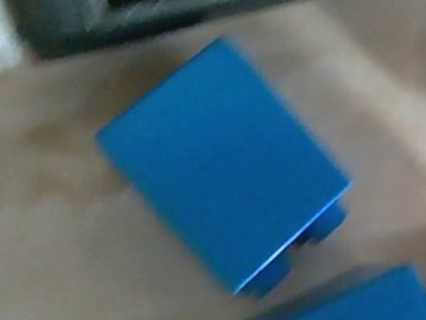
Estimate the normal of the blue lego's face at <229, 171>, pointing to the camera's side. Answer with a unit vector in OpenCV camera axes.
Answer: x=0.05, y=-0.17, z=-0.98
